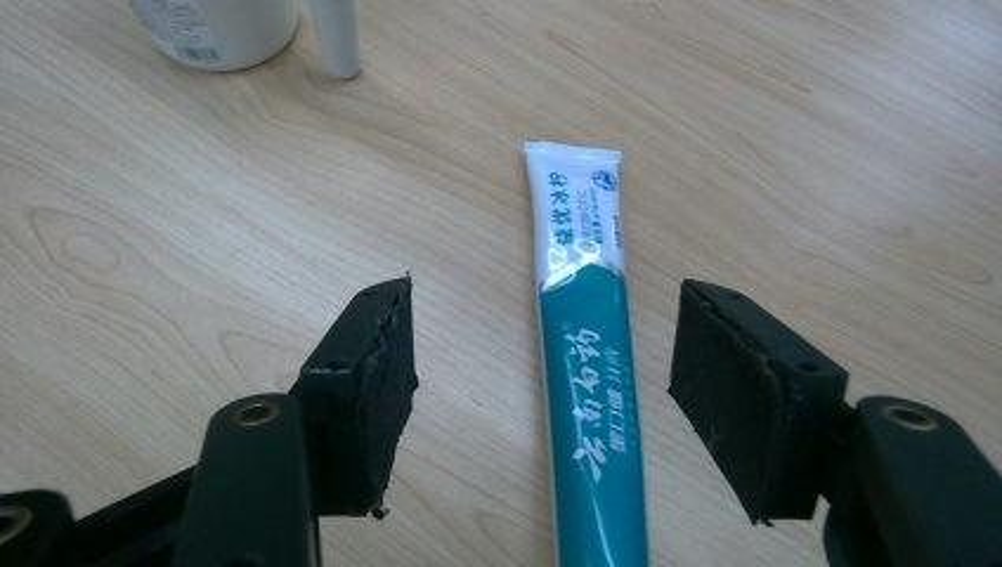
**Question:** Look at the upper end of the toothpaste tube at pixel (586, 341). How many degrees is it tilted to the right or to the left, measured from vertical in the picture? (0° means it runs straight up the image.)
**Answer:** left by 4°

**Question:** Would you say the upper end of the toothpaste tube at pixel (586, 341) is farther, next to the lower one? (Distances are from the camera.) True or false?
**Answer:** true

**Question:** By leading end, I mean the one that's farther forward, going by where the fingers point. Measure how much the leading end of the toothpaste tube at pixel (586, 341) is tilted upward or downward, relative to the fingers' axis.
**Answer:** up by 45°

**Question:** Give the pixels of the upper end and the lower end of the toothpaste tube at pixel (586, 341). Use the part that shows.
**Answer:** (570, 137) and (602, 565)

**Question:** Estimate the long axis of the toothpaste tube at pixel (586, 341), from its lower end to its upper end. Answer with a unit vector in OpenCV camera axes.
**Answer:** x=0.00, y=-0.89, z=0.46

